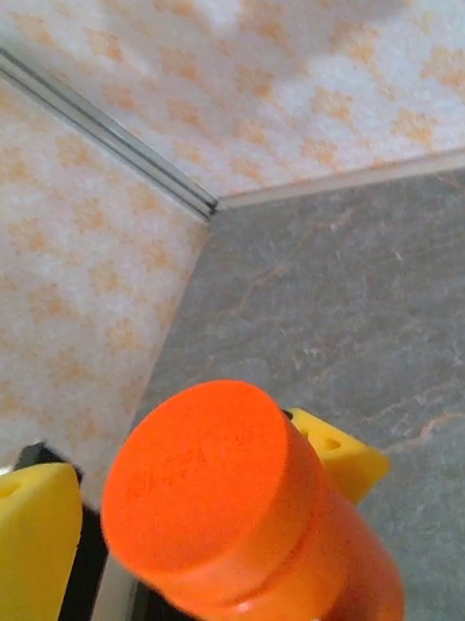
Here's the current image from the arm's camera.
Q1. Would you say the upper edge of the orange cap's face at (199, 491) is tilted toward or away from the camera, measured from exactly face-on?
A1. Away from the camera.

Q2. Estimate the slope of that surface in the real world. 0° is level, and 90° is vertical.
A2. 26°.

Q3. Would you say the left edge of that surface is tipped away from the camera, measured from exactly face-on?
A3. Yes.

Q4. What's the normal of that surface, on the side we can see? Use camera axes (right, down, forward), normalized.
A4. [-0.35, -0.70, -0.62]

